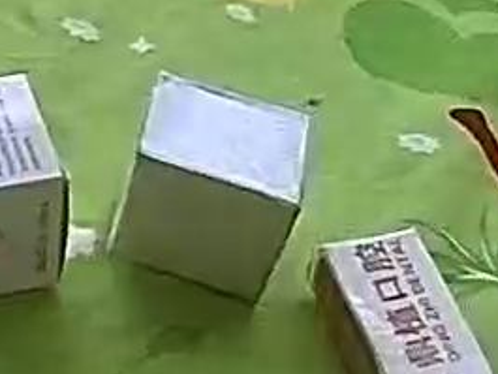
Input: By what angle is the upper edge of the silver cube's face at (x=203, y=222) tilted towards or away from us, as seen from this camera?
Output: 45 degrees towards
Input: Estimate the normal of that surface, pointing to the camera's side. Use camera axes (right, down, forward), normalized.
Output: x=-0.16, y=0.68, z=-0.72
